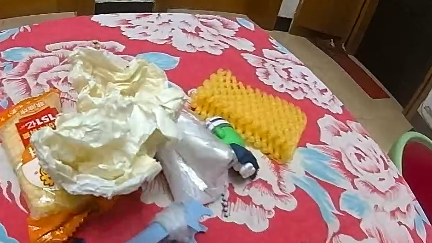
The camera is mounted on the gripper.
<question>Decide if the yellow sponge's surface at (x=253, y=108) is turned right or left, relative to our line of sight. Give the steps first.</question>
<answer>Normal (right, down, forward): [0.34, -0.71, -0.61]
Result: right</answer>
